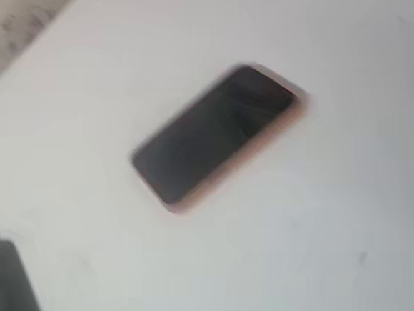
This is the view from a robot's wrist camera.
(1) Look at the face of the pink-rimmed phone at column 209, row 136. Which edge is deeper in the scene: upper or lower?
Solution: upper
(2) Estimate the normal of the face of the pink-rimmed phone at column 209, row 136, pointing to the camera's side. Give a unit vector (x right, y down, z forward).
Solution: x=-0.28, y=-0.54, z=-0.79
